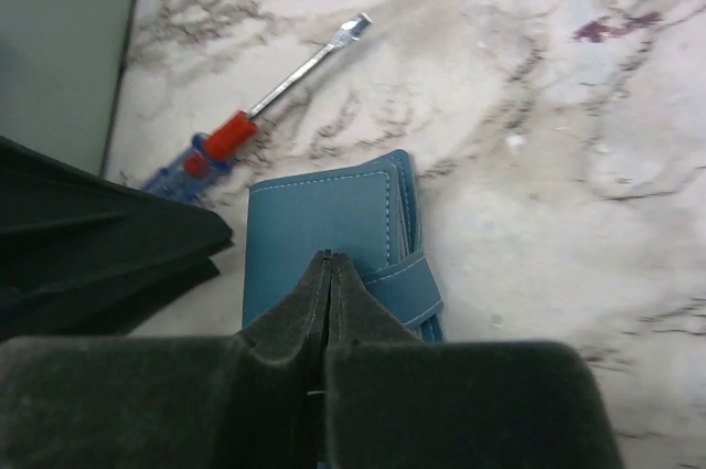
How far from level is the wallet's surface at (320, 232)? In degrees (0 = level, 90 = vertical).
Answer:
6°
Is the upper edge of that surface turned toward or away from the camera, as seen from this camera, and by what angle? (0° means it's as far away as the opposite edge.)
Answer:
9° away from the camera
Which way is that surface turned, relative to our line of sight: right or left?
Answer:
left
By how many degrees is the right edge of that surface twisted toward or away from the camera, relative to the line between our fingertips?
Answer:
33° toward the camera
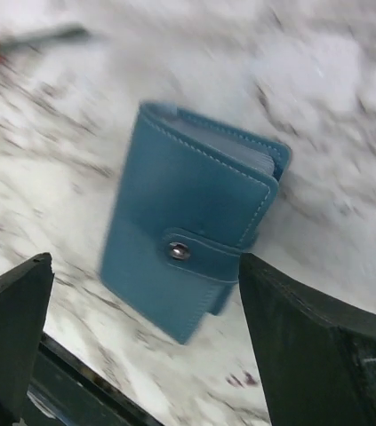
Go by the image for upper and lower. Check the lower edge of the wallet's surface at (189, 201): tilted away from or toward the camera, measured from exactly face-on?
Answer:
away from the camera
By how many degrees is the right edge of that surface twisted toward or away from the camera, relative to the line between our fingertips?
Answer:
26° toward the camera
